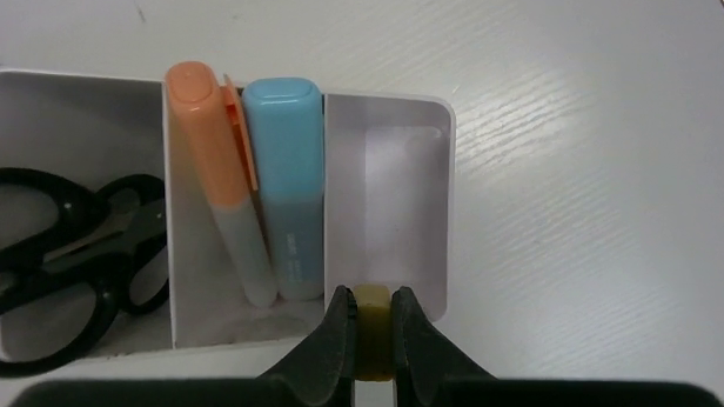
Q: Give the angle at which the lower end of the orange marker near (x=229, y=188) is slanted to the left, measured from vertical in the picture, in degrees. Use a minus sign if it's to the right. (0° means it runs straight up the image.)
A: -17
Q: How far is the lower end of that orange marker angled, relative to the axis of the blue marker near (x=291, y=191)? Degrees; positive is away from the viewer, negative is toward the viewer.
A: 1
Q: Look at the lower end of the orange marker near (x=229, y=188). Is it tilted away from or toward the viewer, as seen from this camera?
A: Away from the viewer.
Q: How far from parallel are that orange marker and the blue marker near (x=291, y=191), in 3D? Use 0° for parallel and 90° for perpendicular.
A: 3 degrees.
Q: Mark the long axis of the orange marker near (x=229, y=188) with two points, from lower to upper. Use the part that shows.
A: (x=264, y=307) and (x=191, y=60)
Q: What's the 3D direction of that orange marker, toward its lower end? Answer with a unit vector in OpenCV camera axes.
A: [-0.03, 0.65, 0.76]
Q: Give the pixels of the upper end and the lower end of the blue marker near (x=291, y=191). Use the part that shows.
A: (x=281, y=78) and (x=300, y=300)
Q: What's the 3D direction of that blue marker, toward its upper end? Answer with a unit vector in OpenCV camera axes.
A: [0.06, -0.67, -0.74]
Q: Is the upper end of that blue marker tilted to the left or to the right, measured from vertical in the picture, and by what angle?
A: To the left by 5 degrees.
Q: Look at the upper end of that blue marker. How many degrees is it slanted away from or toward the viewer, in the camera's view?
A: Toward the viewer by 50 degrees.
